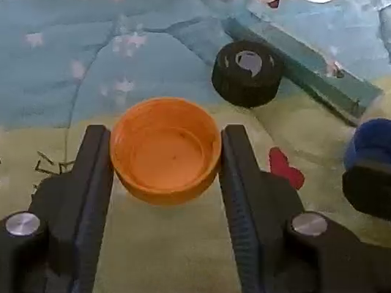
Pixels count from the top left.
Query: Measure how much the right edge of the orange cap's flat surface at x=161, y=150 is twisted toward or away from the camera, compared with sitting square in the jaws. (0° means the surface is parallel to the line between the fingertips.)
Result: 5 degrees away.
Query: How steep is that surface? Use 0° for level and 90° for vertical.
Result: 19 degrees.
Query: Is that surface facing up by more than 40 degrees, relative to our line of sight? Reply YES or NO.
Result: NO
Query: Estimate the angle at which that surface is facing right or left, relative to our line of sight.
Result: 6 degrees right.
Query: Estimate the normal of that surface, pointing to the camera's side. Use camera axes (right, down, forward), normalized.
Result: [0.16, -0.27, -0.95]
